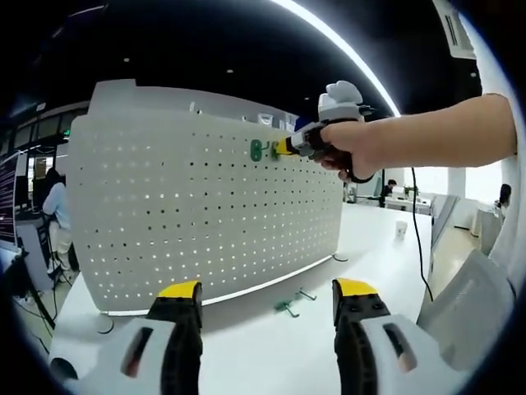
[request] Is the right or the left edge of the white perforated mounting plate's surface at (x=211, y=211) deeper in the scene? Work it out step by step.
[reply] Normal (right, down, forward): [0.56, 0.11, -0.82]
Result: right
